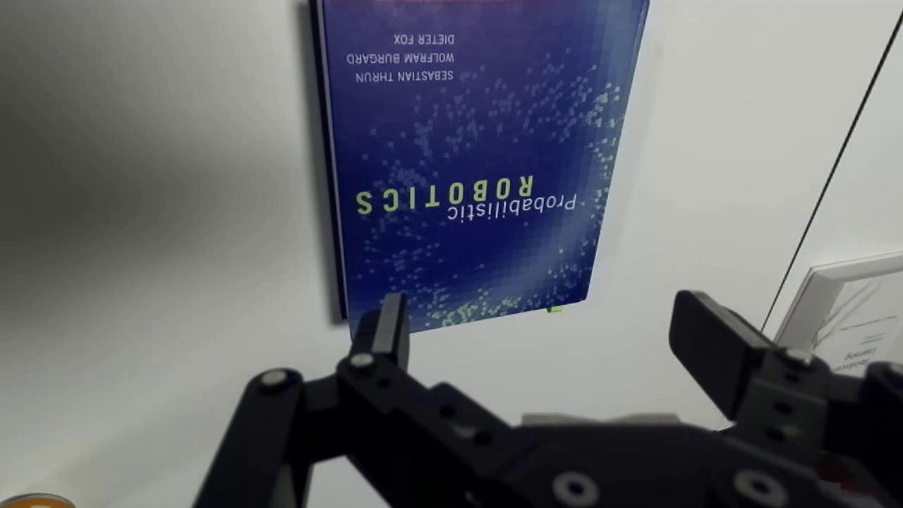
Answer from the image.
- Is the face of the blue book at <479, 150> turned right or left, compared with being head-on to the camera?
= right
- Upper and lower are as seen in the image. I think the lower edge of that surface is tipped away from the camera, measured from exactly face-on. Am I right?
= yes
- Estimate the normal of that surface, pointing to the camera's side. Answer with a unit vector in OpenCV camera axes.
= x=0.33, y=0.48, z=-0.81
